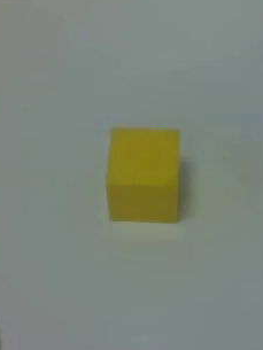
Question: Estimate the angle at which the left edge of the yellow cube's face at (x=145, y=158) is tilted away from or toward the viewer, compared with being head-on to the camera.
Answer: 1 deg away

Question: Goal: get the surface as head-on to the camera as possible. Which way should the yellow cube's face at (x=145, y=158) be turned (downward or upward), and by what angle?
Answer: turn it 38 deg down

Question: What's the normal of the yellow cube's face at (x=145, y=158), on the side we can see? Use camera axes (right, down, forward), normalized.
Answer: (-0.03, -0.59, -0.81)

